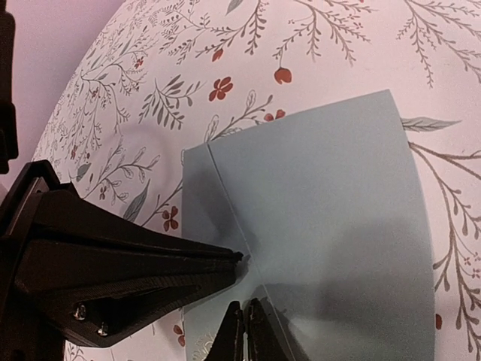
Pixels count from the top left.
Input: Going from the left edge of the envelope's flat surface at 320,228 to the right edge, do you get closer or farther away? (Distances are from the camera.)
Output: Closer.
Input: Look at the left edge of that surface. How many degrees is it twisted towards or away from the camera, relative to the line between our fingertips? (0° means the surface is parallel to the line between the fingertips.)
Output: 30 degrees away.
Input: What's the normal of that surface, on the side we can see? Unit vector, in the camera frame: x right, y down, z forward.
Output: (-0.52, -0.27, -0.81)
